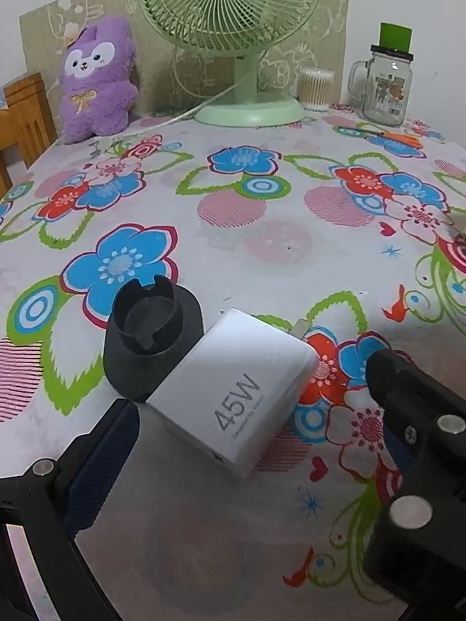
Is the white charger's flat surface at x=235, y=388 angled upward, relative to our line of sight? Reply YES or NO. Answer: YES
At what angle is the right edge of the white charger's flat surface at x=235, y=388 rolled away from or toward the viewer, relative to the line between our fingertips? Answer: 0 deg
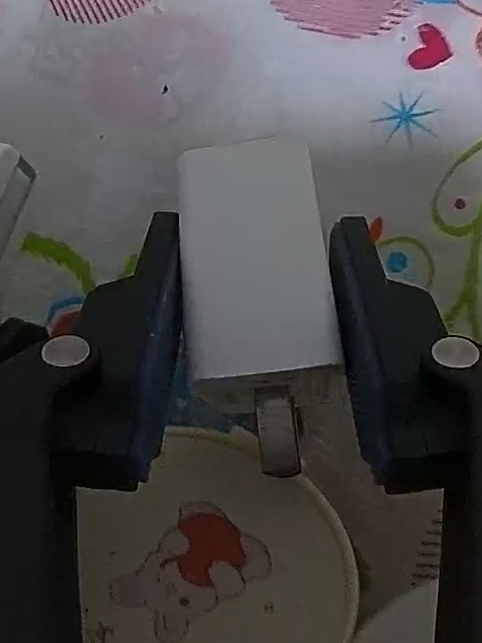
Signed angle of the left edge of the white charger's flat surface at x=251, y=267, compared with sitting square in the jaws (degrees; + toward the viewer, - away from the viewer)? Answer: -5
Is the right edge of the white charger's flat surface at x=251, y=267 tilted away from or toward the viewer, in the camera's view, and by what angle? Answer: Toward the viewer by 6 deg
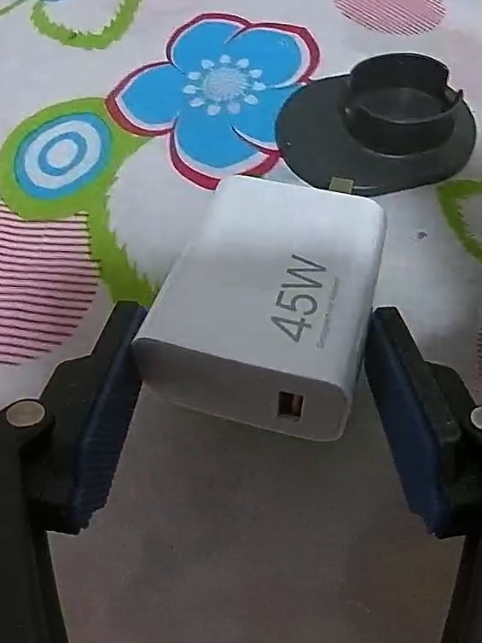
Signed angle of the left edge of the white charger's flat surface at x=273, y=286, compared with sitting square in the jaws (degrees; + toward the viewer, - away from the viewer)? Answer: 0
